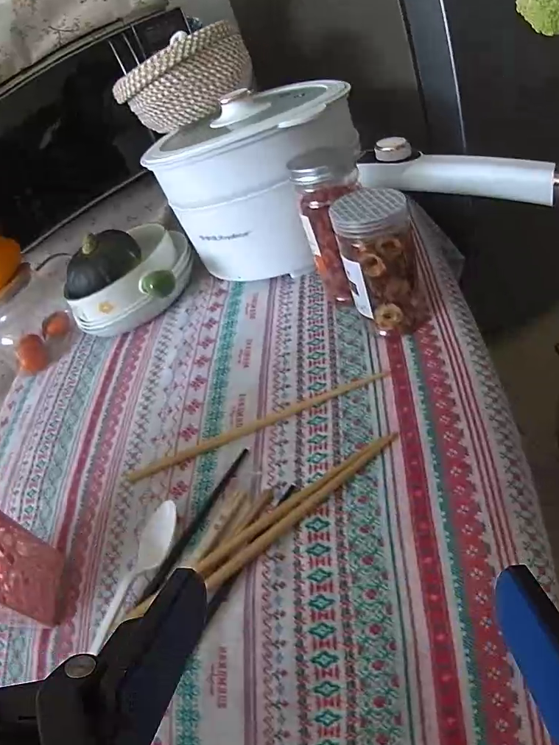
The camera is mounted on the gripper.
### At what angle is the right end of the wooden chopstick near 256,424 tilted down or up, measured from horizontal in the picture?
Up by 23°.

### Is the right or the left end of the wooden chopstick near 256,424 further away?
Left.

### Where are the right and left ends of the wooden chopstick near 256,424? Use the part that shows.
389,372 and 126,481

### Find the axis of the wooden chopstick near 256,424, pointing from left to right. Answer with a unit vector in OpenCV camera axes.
(0.92, -0.38, -0.07)

